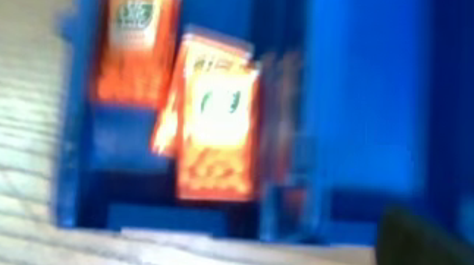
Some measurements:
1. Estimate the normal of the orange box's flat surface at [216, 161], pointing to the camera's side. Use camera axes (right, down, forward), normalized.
x=0.24, y=0.22, z=-0.95
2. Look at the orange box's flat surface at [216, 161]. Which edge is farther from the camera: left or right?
right
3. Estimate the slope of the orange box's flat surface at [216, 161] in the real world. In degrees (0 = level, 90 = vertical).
12°
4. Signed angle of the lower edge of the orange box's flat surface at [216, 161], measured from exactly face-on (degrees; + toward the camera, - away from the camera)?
-16
